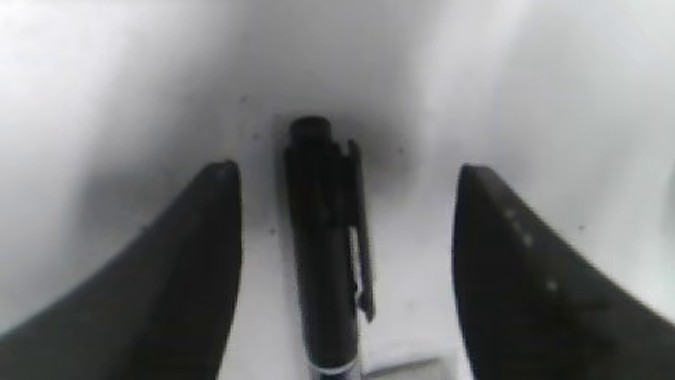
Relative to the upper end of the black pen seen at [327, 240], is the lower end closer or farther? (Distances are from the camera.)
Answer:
farther
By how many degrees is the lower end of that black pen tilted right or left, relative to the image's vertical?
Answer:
6 degrees right
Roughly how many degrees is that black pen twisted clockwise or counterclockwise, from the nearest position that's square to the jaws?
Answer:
6 degrees counterclockwise
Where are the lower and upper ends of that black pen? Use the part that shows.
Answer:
[341, 379] and [314, 116]
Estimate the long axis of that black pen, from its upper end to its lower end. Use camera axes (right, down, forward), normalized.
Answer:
[0.09, 0.87, 0.48]
